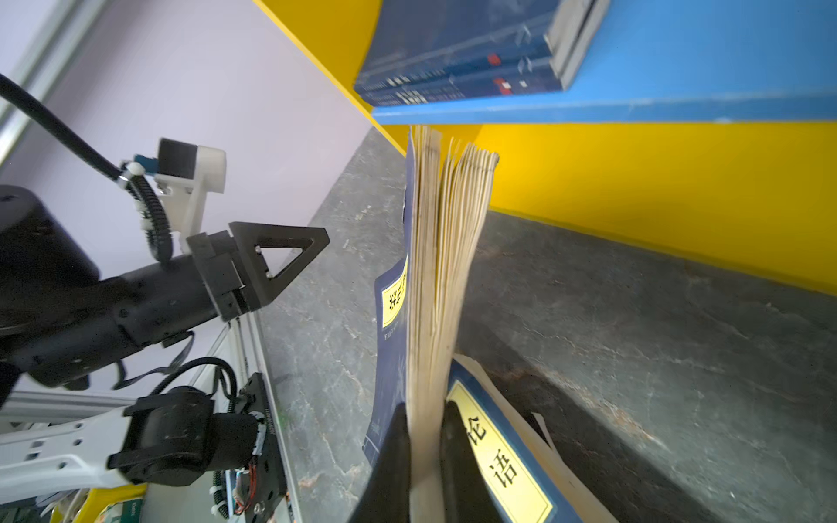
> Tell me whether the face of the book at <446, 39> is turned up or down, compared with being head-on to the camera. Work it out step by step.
Normal (right, down, forward): (-0.70, -0.22, -0.68)
Result: Up.
